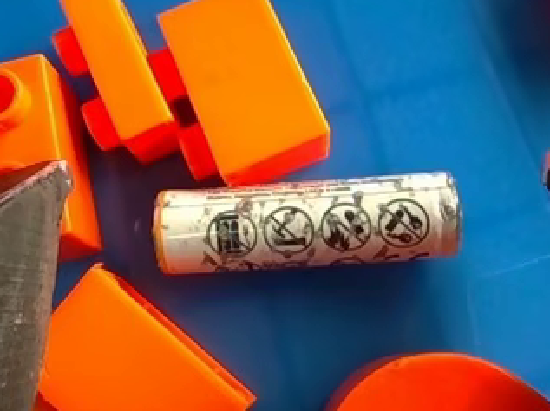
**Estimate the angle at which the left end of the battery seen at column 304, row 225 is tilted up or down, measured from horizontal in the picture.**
3° down

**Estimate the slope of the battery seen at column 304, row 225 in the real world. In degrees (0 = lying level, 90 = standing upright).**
1°

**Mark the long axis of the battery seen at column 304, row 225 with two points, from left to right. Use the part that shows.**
column 153, row 233 and column 461, row 217

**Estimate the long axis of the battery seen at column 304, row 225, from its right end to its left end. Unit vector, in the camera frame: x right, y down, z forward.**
[-1.00, 0.06, 0.02]

